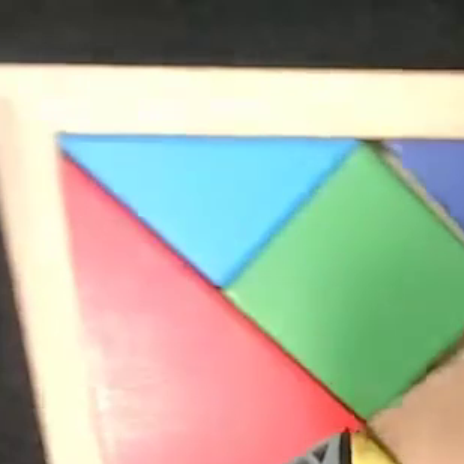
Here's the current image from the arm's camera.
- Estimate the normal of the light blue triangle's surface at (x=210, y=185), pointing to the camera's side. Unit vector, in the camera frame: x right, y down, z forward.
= (-0.18, 0.23, -0.96)
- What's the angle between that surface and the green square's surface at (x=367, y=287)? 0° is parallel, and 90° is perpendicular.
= 4°
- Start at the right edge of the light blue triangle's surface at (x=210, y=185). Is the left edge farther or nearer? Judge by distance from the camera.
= farther
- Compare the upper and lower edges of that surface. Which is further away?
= lower
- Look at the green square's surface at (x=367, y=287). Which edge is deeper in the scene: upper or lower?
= lower
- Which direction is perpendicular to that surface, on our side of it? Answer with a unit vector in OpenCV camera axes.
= (-0.19, 0.17, -0.97)
